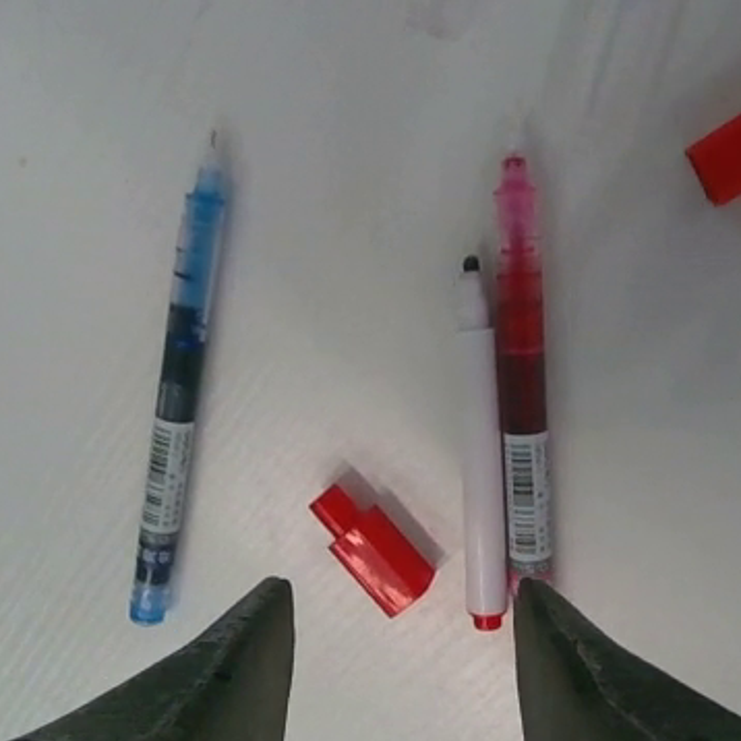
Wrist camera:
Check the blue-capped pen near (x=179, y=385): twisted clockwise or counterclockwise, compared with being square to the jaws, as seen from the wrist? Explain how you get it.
Ends: upper (x=215, y=133); lower (x=147, y=624)
Axis, lower to upper (right, down, forward): [0.21, -0.96, -0.18]
Fingers: [0.03, -0.67, 0.74]
Result: clockwise
